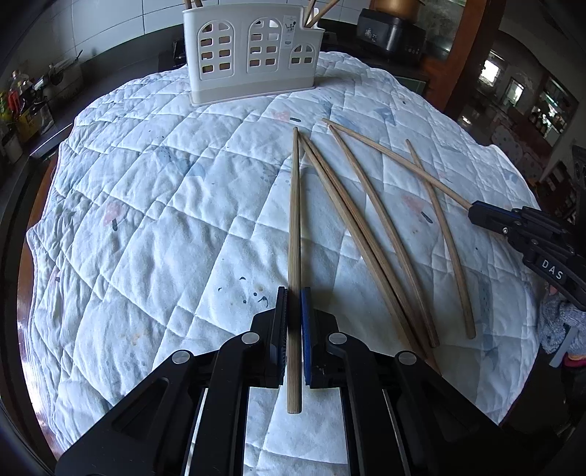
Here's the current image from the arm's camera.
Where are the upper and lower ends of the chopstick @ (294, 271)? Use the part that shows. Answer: (295, 127) and (293, 413)
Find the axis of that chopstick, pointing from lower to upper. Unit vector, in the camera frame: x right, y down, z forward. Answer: x=0.01, y=-0.83, z=0.56
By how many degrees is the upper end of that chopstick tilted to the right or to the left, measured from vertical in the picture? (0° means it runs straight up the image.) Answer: 0 deg.
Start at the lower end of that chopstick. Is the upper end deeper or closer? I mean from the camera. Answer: Deeper.
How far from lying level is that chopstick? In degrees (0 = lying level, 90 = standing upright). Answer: 3 deg.
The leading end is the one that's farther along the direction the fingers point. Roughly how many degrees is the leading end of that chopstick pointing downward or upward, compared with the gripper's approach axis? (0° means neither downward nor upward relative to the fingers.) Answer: 40 deg upward.
